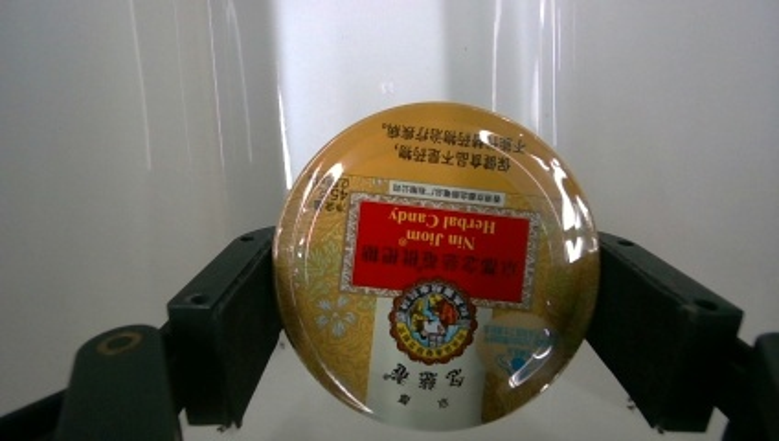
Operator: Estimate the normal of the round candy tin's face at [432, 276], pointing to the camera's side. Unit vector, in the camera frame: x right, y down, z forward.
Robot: [0.00, 0.01, -1.00]
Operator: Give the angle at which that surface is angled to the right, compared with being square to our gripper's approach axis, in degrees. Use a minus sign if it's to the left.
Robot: 0
